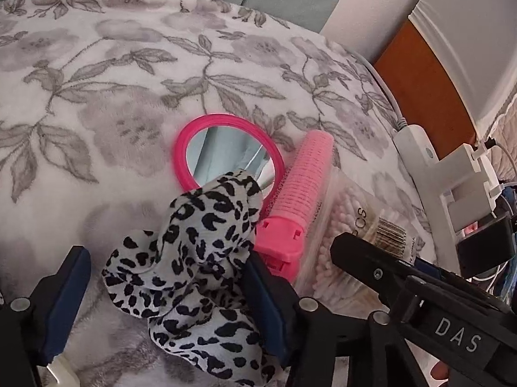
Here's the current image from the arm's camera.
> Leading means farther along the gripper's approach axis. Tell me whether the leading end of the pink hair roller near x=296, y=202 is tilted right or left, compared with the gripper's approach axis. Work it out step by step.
Ends: upper x=320, y=130; lower x=266, y=271
Axis, lower to upper (right, down, forward): [0.37, -0.69, 0.62]
Fingers: [-0.35, -0.31, 0.89]
Result: right
